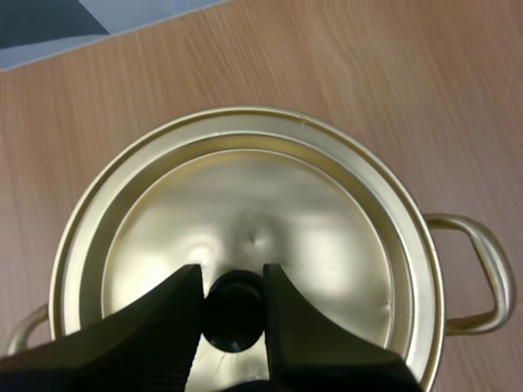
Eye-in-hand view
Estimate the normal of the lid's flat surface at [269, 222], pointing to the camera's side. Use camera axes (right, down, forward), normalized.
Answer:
x=-0.12, y=-0.08, z=-0.99
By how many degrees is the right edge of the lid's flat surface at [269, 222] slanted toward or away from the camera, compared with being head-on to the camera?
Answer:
5° toward.
